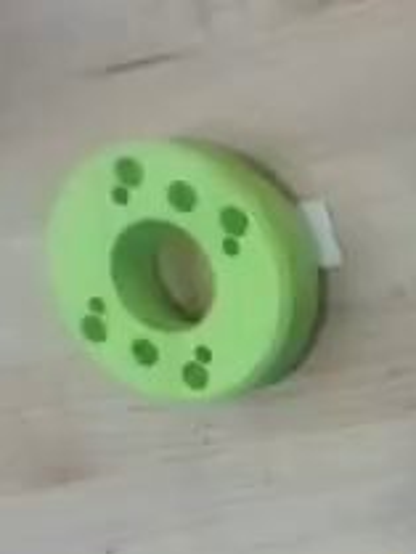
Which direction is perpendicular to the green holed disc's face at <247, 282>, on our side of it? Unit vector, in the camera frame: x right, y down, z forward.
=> x=-0.63, y=0.09, z=-0.77
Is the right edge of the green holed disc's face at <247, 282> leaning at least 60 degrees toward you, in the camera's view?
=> no
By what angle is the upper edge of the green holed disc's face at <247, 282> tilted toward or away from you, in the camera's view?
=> toward me by 7 degrees
